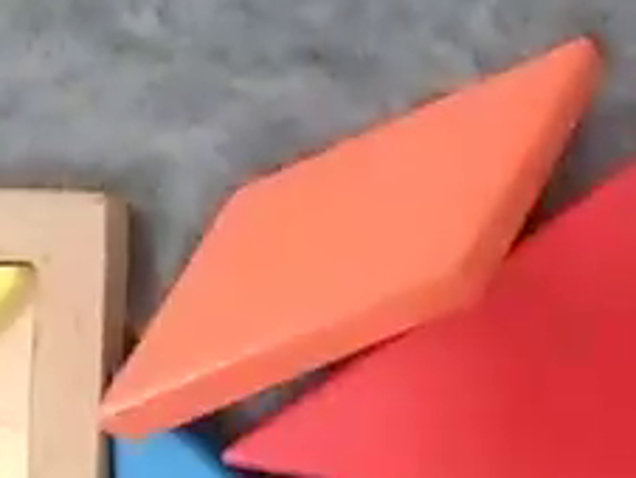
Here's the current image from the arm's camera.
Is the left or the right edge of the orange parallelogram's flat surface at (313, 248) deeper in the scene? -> left
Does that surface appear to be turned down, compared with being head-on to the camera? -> no
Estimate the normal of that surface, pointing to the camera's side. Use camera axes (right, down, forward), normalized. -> [-0.44, -0.55, -0.71]
